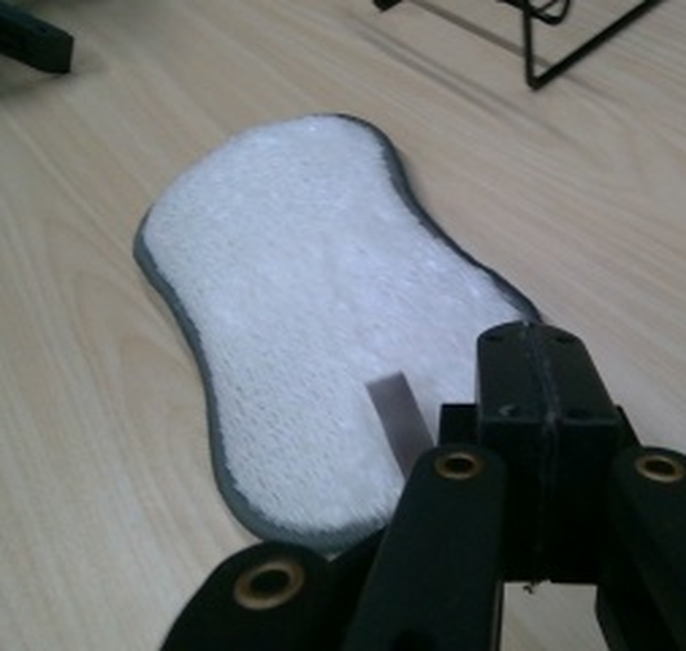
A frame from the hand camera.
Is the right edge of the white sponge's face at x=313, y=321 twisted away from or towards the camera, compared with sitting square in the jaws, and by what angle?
8° towards the camera.
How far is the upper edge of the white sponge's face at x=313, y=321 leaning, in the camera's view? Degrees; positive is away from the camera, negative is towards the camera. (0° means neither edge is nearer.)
34
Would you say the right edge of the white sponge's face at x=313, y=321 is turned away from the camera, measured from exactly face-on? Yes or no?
No.
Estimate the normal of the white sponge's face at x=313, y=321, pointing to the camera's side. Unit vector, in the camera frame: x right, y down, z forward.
(-0.30, -0.52, -0.80)
